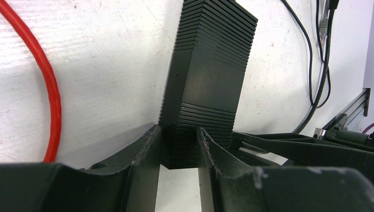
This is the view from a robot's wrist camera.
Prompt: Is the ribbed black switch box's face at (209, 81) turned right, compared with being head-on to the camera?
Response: yes

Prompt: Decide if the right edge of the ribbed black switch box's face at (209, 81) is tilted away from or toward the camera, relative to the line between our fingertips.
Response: away

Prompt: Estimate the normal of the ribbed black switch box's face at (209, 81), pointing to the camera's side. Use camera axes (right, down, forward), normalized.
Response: [0.55, 0.17, -0.82]

